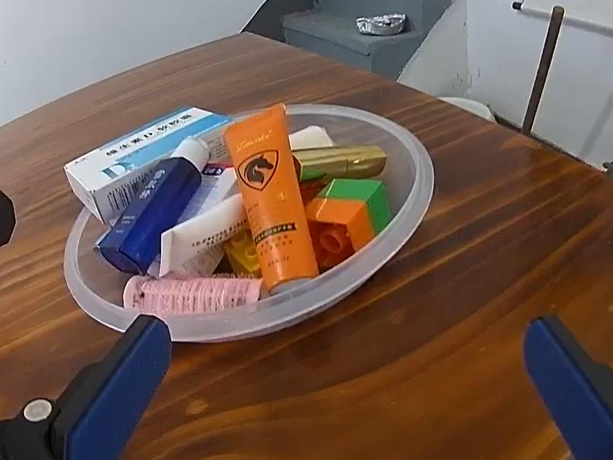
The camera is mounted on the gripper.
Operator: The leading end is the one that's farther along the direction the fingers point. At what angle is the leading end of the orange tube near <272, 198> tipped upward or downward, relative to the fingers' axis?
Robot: Upward by 44°
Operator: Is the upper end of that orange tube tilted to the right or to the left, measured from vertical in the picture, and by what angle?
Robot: To the left by 13°
